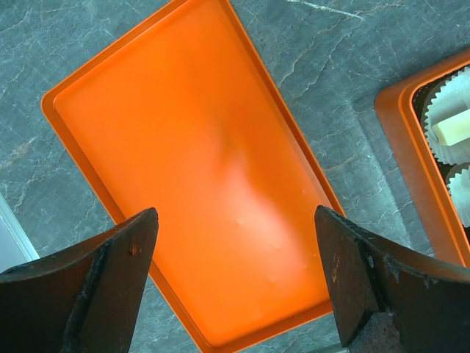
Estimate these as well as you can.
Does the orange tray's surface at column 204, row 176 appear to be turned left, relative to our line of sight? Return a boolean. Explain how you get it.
Normal (right, down, forward): (-0.12, 0.20, -0.97)
Result: true
